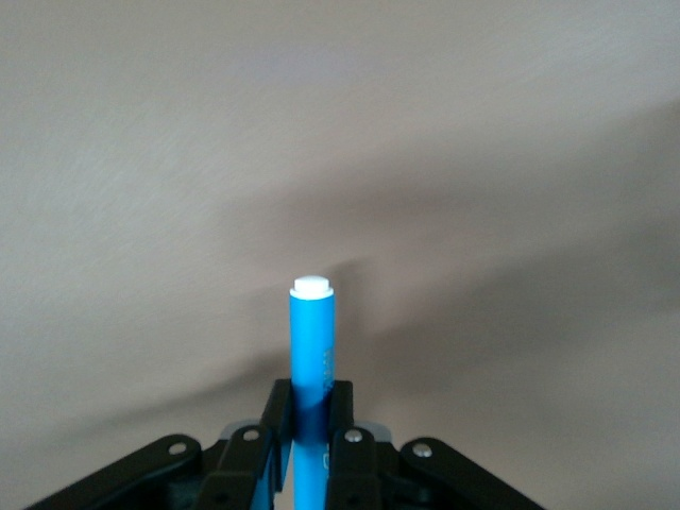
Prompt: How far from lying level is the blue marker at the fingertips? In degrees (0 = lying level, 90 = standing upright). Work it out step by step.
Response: Ends: upper (x=313, y=276); lower (x=309, y=509)
Axis, lower to upper (right, down, forward): x=0.03, y=-0.98, z=-0.20
Up: x=0.03, y=0.17, z=-0.99
Result: 2°

